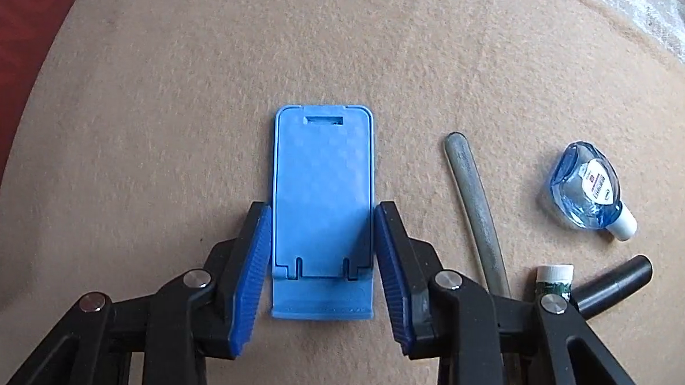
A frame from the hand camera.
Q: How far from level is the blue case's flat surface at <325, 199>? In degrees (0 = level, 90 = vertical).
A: 0 degrees
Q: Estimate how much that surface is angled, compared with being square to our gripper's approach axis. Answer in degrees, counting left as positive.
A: 2
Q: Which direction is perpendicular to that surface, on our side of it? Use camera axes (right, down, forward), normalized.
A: [0.03, -0.04, -1.00]
